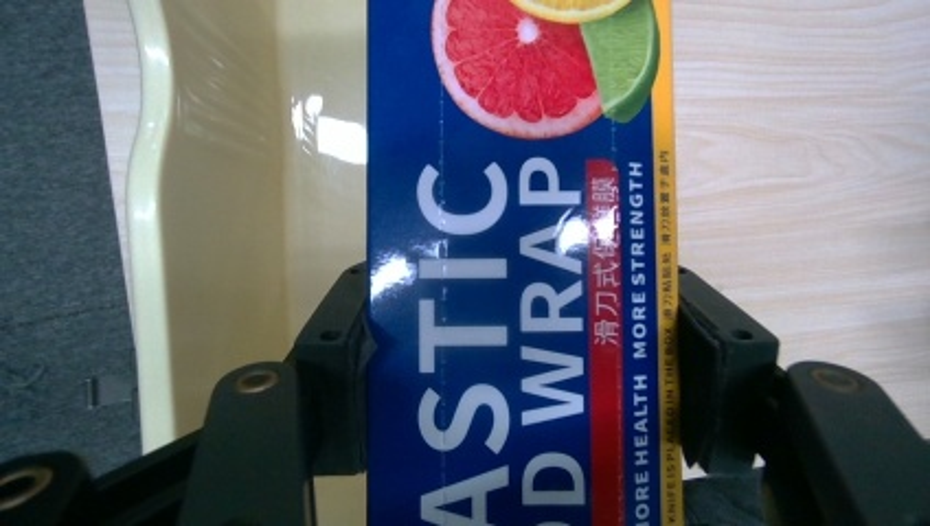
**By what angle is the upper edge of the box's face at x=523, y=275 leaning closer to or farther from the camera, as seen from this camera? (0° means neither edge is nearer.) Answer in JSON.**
{"direction": "farther", "degrees": 2}

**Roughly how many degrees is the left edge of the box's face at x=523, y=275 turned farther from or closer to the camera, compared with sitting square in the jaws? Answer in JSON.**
{"direction": "closer", "degrees": 1}

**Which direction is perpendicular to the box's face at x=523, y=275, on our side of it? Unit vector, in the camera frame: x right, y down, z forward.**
(0.01, -0.06, -1.00)

